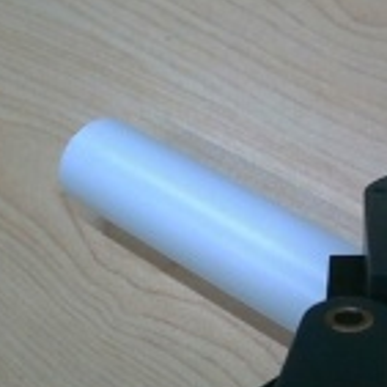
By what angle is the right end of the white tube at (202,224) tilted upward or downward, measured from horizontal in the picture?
Downward by 30°
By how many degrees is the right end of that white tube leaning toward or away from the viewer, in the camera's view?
Toward the viewer by 34°
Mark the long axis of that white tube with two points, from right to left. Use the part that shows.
(327,296) and (66,144)
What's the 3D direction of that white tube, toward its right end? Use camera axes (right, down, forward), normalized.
[0.72, 0.42, -0.56]
